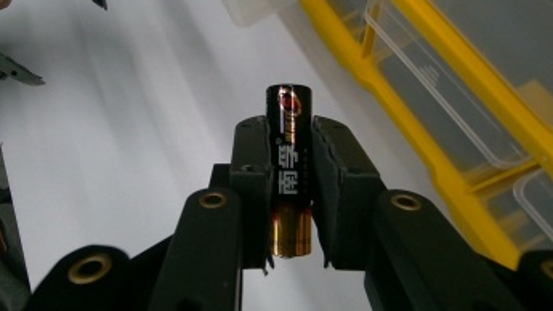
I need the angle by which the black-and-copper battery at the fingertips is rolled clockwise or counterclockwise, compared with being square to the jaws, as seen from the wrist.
0°
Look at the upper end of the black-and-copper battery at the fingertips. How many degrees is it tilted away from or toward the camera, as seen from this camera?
Away by 5°
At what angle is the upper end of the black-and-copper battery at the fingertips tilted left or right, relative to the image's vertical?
Left by 1°
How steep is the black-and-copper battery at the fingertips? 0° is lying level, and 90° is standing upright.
8°
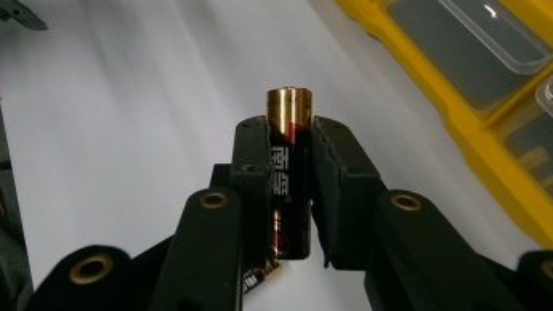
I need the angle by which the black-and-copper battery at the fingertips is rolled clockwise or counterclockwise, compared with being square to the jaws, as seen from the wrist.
Counterclockwise by 2°
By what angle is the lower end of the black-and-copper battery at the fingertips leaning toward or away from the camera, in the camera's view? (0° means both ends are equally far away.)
Away by 3°
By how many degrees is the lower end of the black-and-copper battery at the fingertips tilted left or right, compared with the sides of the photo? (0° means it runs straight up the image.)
Right by 2°
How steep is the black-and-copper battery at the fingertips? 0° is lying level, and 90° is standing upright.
17°
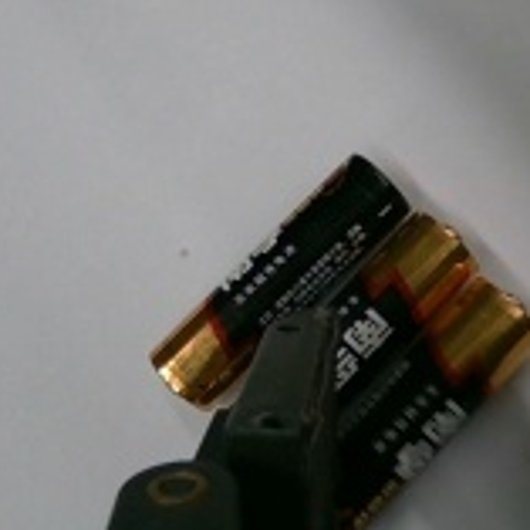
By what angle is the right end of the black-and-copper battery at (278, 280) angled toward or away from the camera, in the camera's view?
Toward by 4°
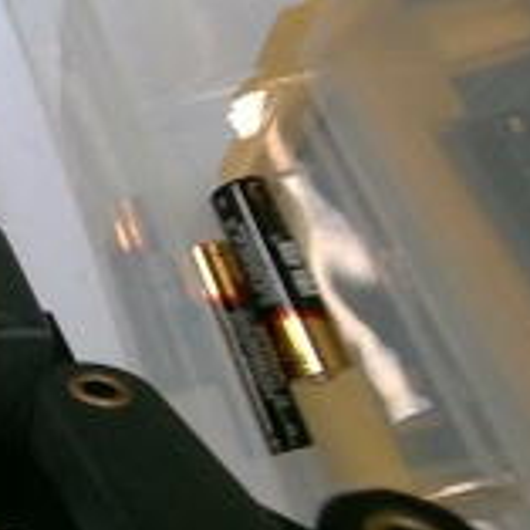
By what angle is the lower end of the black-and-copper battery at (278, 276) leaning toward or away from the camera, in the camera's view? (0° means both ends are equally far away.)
Toward by 13°
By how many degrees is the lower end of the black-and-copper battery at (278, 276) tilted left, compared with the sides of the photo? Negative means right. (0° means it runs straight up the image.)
-21
